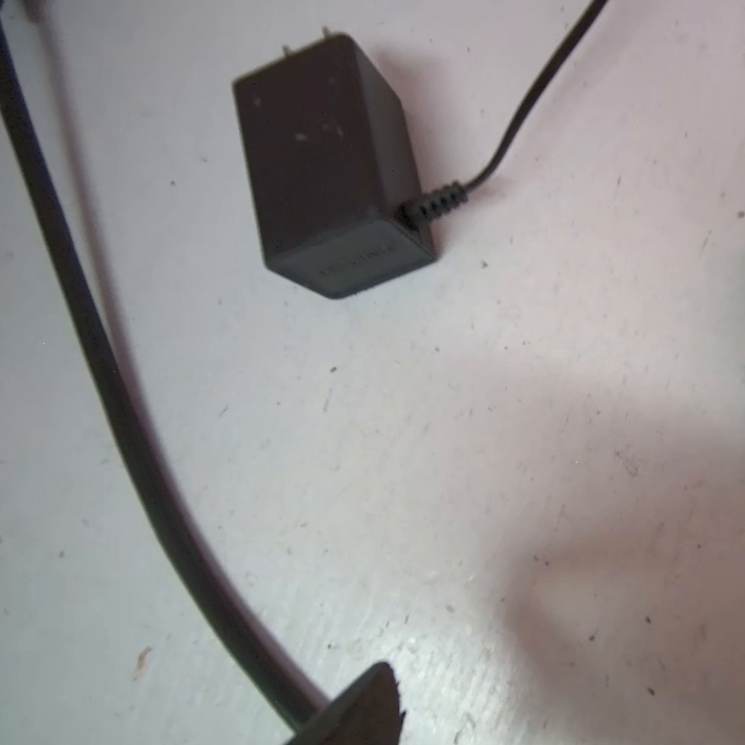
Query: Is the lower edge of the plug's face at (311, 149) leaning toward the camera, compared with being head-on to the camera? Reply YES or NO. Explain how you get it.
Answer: Normal (right, down, forward): (-0.57, -0.18, -0.80)
Result: YES
